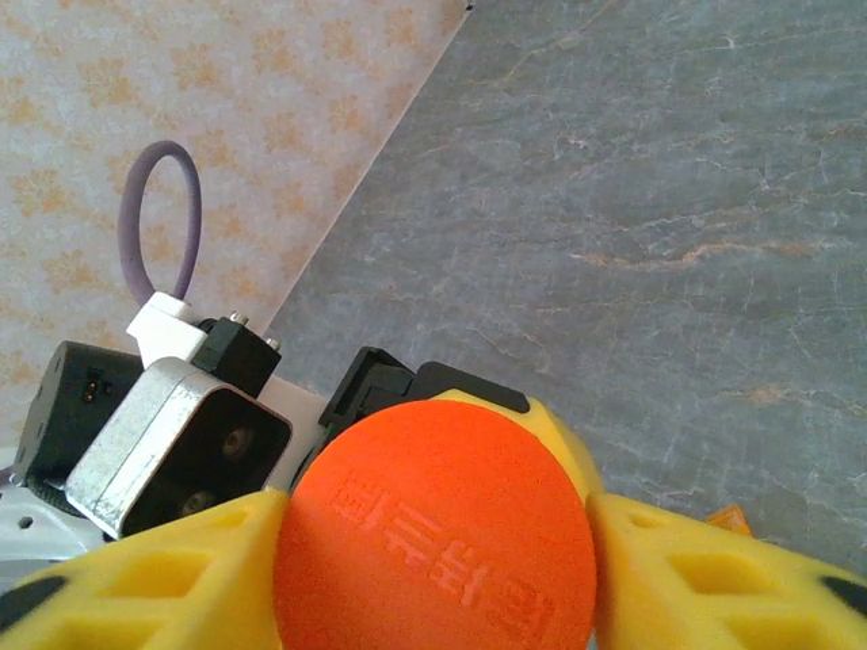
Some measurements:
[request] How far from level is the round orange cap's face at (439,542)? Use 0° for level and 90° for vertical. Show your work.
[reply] Normal (right, down, forward): [-0.09, -0.42, -0.90]
Up: [-0.62, -0.35, -0.70]
Result: 33°
